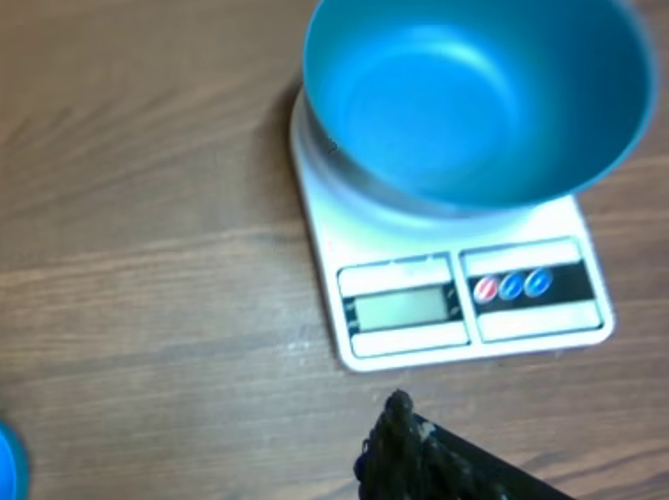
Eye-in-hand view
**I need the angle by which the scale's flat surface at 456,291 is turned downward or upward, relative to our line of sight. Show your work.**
Normal (right, down, forward): x=0.23, y=-0.18, z=-0.96
Result: 7 deg up

